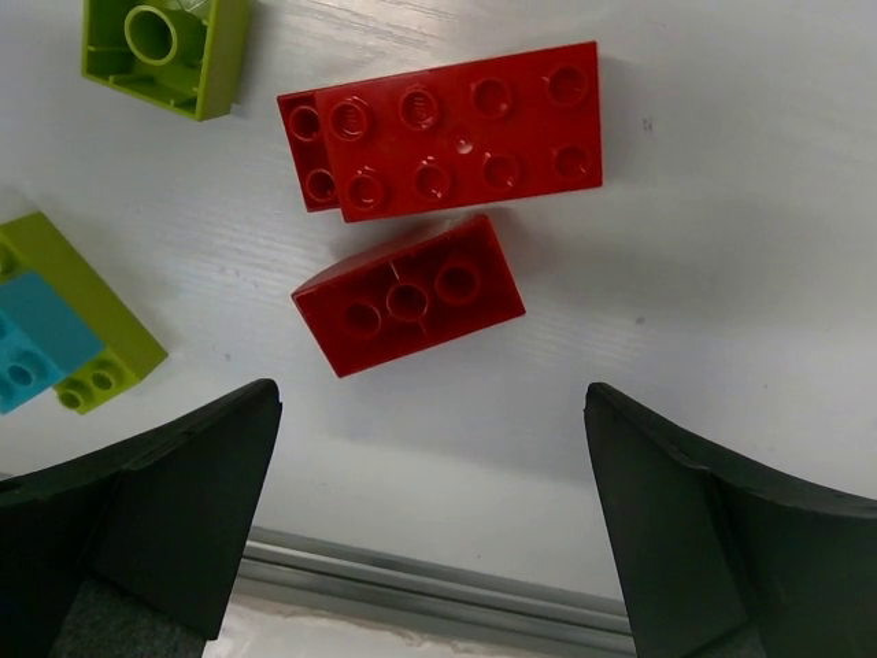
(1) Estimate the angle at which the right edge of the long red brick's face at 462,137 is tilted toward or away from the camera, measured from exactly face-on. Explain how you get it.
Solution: Normal (right, down, forward): (-0.08, 0.42, -0.91)
Result: 2 deg toward.
